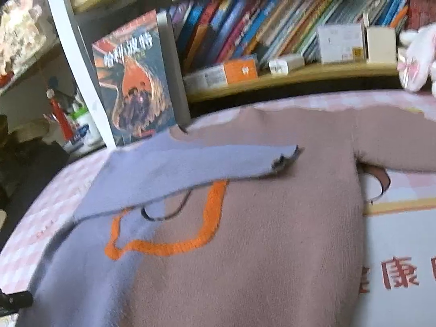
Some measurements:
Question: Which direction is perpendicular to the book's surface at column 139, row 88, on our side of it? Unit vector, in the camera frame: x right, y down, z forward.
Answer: (-0.43, 0.35, -0.83)

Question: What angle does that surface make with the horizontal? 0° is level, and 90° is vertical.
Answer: 77°

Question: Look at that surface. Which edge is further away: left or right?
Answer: left

